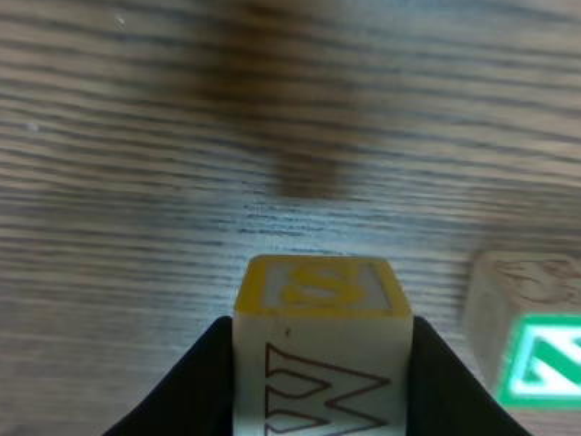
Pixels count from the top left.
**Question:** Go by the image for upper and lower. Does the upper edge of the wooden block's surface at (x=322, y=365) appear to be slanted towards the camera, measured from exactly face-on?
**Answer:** yes

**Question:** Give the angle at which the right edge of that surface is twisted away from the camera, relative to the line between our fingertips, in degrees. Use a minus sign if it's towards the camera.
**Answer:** 1

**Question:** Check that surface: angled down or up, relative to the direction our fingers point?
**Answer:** up

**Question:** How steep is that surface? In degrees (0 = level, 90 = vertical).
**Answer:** 15°

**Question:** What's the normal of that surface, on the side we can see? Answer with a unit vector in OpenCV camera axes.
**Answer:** x=-0.03, y=0.21, z=-0.98

